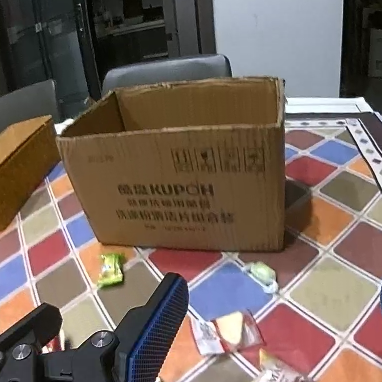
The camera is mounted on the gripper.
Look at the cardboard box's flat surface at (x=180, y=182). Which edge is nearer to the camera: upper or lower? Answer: The upper edge.
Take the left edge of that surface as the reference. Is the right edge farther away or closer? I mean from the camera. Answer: Closer.
